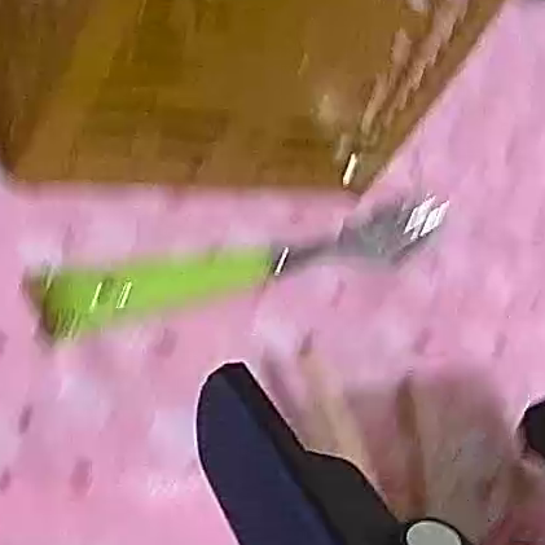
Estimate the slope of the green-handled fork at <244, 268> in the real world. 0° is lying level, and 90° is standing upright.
5°
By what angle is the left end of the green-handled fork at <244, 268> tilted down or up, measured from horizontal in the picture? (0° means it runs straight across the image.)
down by 13°
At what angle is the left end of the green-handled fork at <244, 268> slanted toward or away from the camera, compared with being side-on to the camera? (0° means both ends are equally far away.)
toward by 51°
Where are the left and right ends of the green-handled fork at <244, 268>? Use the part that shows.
<35, 311> and <449, 217>
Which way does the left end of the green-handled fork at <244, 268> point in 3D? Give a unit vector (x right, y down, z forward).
x=-0.65, y=0.15, z=-0.74
